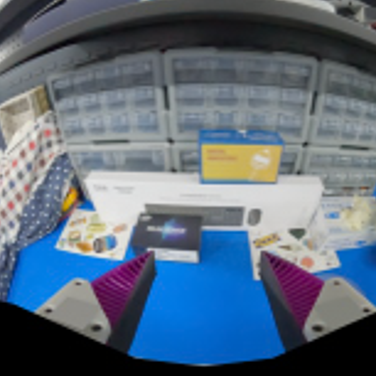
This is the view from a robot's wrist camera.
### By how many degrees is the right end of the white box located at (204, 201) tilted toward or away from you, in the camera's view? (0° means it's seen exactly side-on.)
2 deg toward me

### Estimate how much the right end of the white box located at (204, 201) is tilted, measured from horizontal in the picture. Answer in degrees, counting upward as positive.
-5

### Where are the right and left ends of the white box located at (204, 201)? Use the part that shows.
(322, 208) and (86, 188)

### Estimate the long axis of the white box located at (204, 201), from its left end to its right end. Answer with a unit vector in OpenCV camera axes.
x=0.99, y=0.09, z=-0.11

